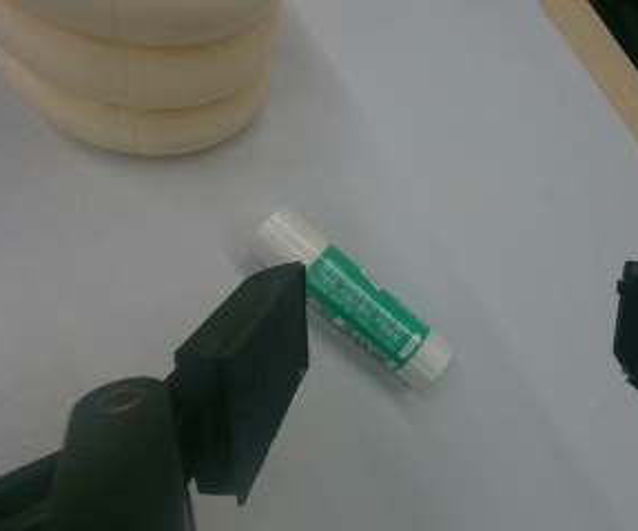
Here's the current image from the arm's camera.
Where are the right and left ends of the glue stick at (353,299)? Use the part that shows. (437,378) and (268,218)
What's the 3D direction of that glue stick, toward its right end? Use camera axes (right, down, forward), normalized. (0.72, 0.69, -0.06)
